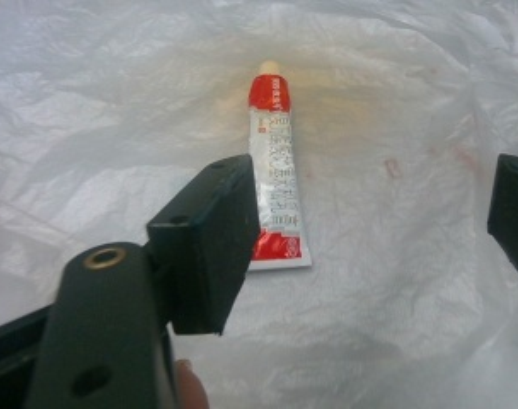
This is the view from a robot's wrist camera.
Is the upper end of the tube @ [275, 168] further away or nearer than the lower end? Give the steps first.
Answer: Ends: upper [265, 62]; lower [284, 269]
Axis, lower to upper (right, down, forward): [-0.05, -0.86, 0.51]
Result: further away
